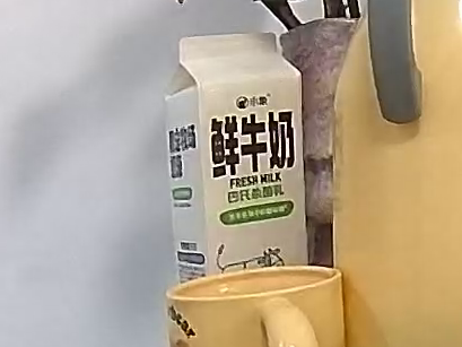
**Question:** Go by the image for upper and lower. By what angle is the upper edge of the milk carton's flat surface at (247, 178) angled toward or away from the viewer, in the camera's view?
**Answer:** 2° away

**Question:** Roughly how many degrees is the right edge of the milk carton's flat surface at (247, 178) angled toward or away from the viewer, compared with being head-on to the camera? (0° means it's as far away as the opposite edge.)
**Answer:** 21° away

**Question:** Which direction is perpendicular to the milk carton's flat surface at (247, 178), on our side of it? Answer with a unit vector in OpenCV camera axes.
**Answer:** (0.34, -0.04, -0.94)

